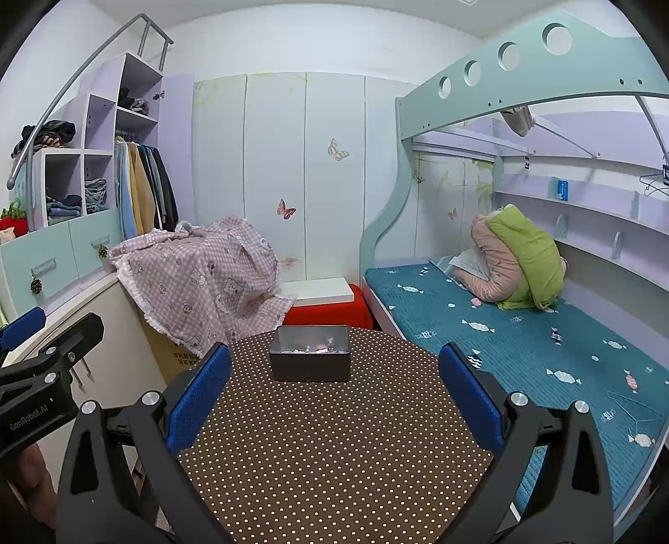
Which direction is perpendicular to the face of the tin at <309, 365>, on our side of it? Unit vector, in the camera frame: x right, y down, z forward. x=0.01, y=0.33, z=-0.94
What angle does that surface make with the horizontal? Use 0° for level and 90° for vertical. 90°
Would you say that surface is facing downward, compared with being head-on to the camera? yes
